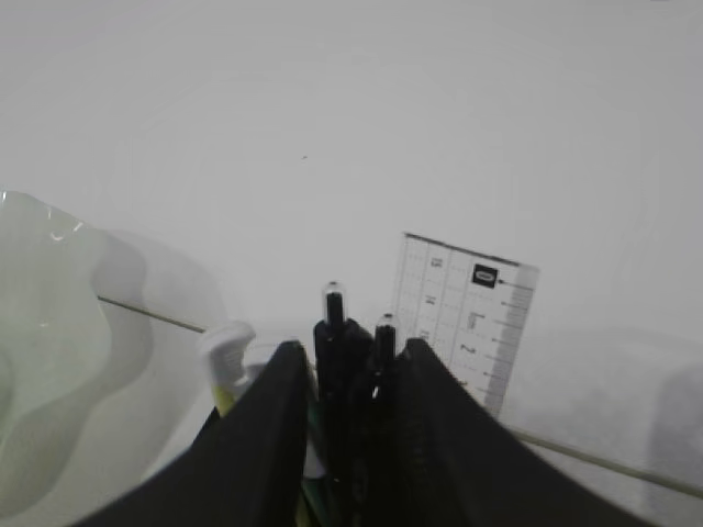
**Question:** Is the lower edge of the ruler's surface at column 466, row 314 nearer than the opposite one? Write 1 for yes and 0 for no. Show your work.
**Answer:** Normal (right, down, forward): [-0.42, 0.44, -0.79]
Result: 0

